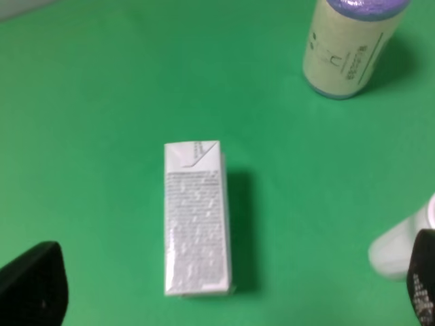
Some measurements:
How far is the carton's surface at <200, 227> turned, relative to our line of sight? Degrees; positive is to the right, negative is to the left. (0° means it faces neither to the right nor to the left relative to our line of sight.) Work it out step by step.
Normal (right, down, forward): x=-0.01, y=-0.31, z=-0.95
Result: -3
